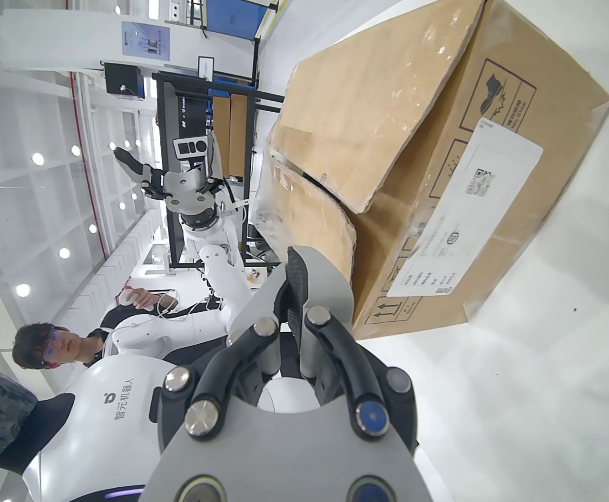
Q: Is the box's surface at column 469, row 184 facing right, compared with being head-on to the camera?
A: yes
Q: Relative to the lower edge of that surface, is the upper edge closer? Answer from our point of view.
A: yes
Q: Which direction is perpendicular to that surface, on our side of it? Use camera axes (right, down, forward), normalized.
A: [0.27, 0.57, -0.78]
